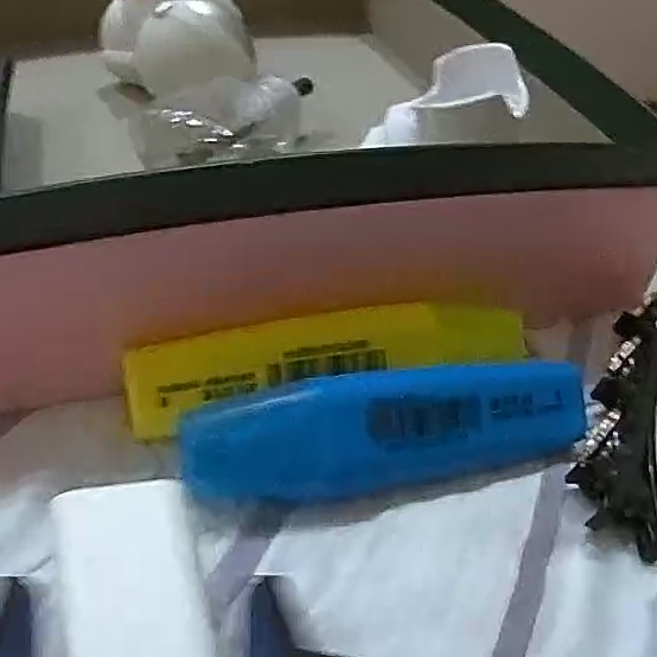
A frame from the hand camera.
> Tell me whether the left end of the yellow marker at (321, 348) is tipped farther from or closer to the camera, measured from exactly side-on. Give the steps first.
Ends: left (118, 383); right (523, 316)
Axis, right to left (right, down, forward): [-0.93, 0.15, -0.32]
Result: Closer.
